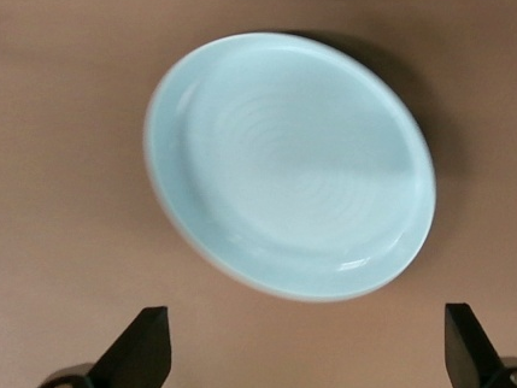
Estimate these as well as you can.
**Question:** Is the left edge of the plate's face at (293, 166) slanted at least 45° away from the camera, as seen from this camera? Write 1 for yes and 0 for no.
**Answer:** 0

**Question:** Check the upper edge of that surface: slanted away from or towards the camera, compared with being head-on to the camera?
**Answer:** Towards the camera.

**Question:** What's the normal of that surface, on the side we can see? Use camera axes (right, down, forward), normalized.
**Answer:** x=-0.41, y=0.53, z=-0.74

